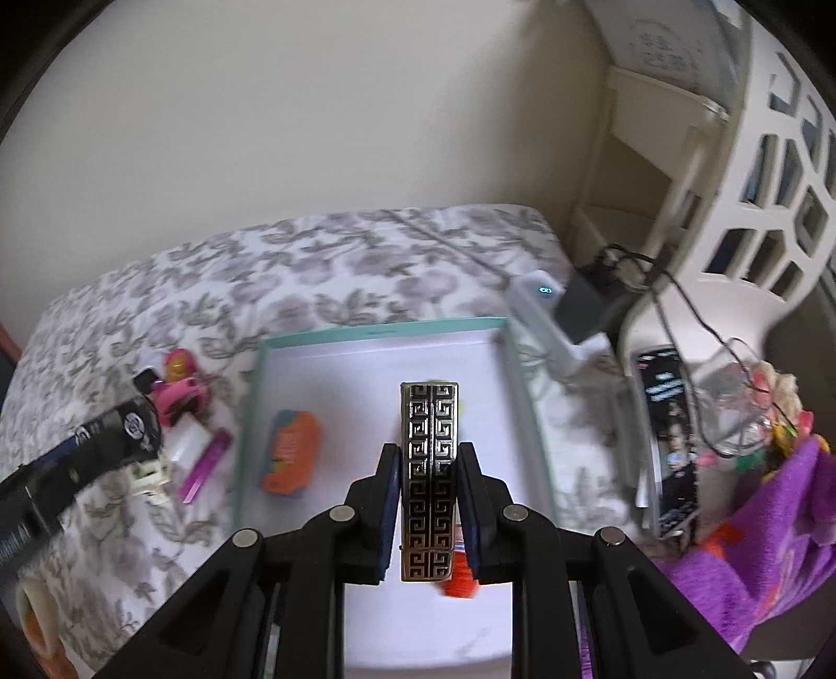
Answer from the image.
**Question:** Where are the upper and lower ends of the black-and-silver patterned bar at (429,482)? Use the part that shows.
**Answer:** (428,382) and (429,581)

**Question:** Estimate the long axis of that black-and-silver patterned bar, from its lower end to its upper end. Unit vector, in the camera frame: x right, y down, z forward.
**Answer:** [-0.01, -0.99, 0.16]

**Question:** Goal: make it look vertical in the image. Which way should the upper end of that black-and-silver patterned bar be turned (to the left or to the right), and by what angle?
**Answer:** 0 degrees

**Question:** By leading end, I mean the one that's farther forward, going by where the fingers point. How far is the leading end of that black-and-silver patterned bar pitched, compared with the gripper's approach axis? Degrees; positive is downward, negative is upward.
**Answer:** -71

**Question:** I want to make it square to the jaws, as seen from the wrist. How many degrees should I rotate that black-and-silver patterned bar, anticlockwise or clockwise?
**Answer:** turn it clockwise by 1 degree

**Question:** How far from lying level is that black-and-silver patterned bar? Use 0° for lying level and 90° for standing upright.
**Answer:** 28 degrees

